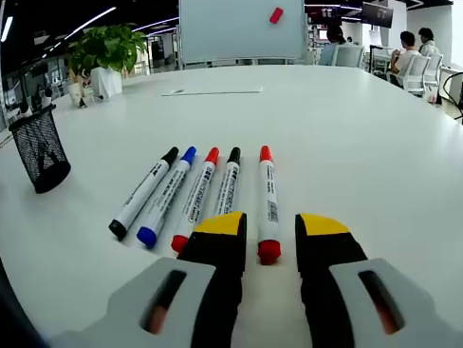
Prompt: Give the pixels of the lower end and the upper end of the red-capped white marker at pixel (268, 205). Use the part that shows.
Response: (269, 264) and (266, 145)

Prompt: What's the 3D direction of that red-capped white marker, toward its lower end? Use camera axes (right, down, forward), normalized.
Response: (-0.14, 0.60, -0.79)

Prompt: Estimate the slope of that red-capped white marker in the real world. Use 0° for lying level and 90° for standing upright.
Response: 1°

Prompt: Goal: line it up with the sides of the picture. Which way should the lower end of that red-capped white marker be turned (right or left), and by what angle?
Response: turn it left by 1°

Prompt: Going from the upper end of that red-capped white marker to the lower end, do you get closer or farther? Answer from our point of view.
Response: closer

